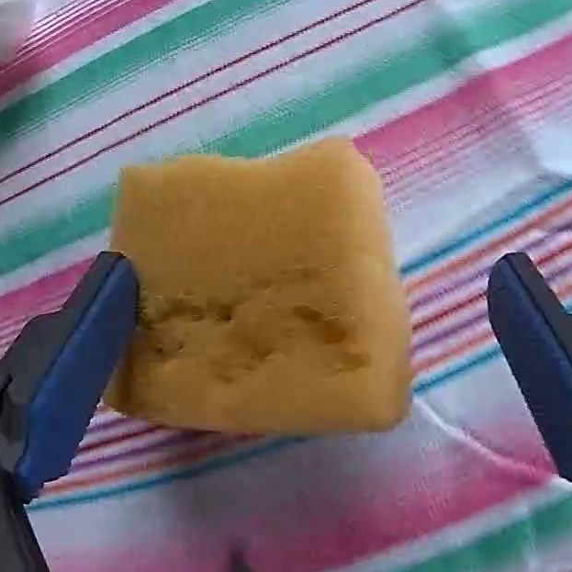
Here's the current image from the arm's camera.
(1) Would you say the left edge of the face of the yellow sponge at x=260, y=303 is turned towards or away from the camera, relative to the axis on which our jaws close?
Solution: Away
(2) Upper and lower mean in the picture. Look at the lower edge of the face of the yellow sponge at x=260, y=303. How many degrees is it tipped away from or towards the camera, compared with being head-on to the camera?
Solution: 1° towards
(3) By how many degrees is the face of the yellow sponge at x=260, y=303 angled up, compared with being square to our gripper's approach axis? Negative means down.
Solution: 36
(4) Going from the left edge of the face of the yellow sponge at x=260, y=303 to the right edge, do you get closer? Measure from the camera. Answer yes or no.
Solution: Yes
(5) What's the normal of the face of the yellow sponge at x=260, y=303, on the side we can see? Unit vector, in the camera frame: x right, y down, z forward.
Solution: (-0.28, -0.05, -0.96)
